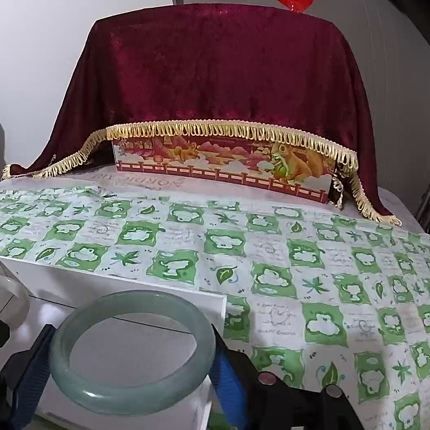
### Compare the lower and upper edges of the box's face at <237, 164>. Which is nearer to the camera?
upper

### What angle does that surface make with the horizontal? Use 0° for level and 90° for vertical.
88°

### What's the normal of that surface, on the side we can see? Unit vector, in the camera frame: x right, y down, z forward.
(-0.18, 0.50, -0.84)

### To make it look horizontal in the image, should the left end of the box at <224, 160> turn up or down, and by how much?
turn it 7° down

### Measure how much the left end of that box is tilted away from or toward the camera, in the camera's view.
8° away

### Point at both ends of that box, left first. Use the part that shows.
<112, 155> and <333, 181>

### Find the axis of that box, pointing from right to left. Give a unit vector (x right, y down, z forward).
(-0.98, -0.14, 0.13)

